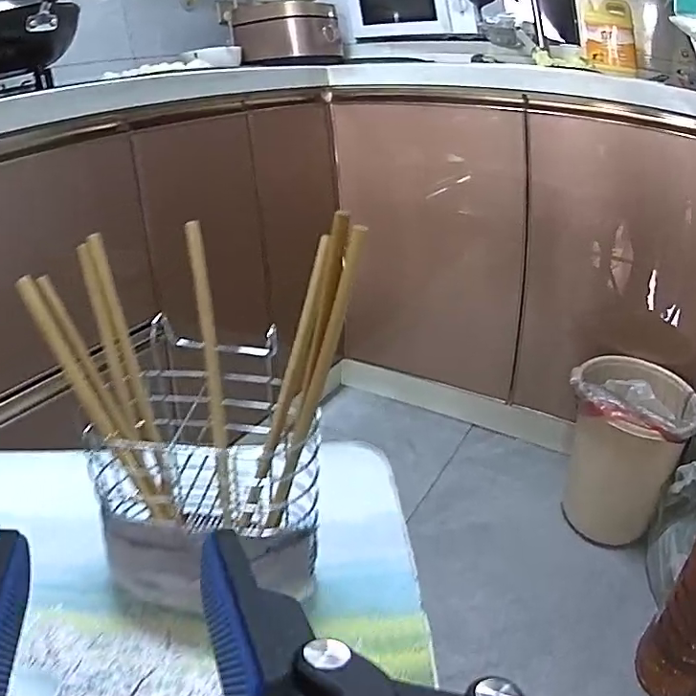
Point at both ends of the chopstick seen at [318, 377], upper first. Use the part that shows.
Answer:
[358, 225] and [269, 526]
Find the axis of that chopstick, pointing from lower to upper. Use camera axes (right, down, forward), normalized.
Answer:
(0.29, -0.93, -0.23)
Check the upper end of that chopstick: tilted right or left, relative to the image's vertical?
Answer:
Right
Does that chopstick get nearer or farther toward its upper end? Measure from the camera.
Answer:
Nearer
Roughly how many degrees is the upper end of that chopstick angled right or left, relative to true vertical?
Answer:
Right by 17 deg
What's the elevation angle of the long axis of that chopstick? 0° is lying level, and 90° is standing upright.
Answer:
70 deg
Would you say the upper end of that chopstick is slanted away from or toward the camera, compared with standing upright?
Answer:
Away
